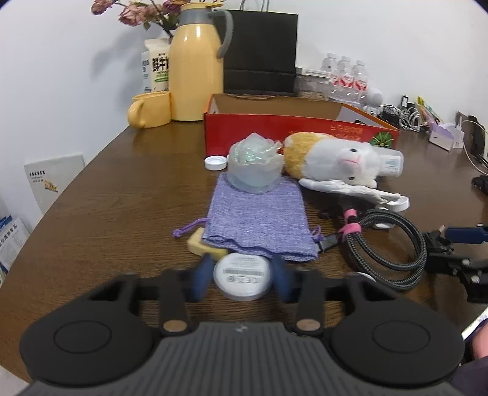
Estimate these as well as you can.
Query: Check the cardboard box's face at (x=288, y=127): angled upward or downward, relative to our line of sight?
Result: Downward.
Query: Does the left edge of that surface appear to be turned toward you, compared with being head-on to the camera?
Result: Yes.
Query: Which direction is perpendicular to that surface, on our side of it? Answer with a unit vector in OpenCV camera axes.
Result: x=0.09, y=0.60, z=-0.79
